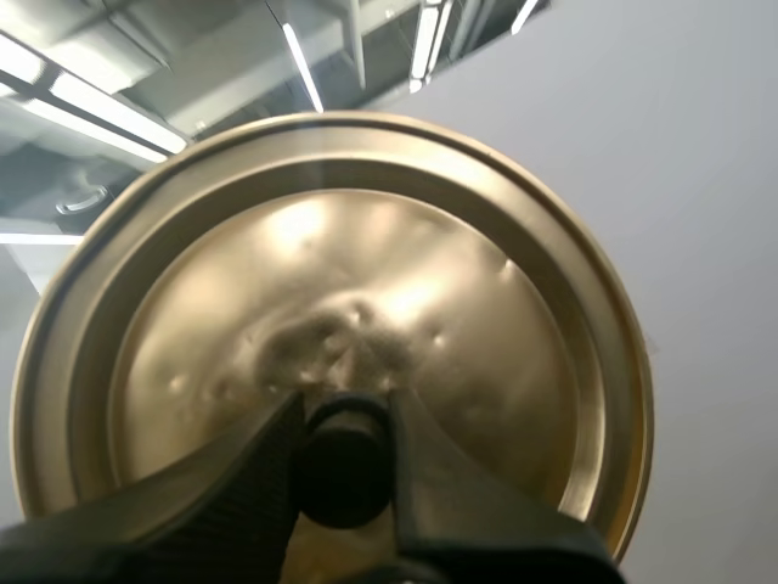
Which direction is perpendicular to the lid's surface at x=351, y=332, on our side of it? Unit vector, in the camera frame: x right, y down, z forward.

x=0.01, y=0.01, z=-1.00

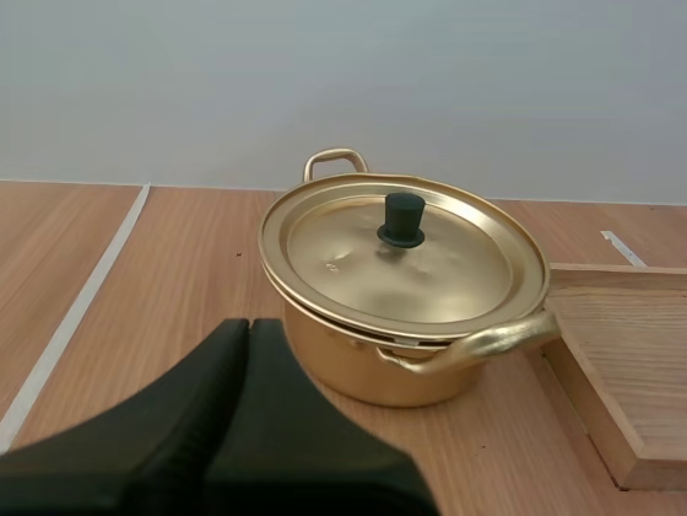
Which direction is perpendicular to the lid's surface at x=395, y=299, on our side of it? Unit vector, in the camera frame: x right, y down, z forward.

x=0.08, y=-0.81, z=-0.58

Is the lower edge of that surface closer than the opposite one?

Yes

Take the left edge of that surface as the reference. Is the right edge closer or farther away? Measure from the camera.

Farther away

